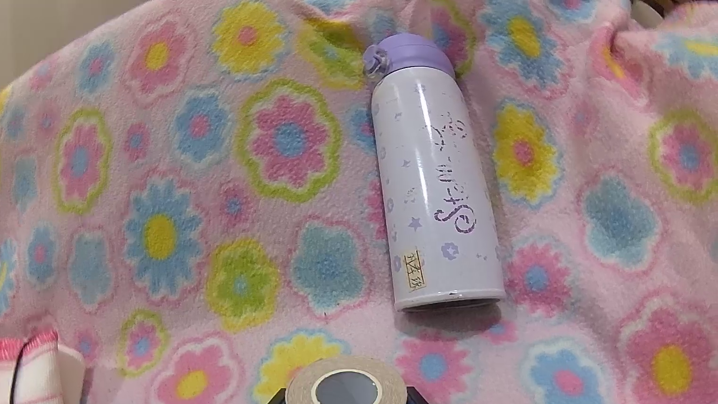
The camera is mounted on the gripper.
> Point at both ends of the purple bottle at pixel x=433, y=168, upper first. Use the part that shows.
x=399, y=33 and x=455, y=307
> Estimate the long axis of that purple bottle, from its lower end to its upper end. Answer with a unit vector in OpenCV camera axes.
(-0.09, -0.90, 0.42)
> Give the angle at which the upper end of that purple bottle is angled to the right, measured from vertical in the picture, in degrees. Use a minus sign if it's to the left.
-12
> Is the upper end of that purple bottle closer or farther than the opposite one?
farther
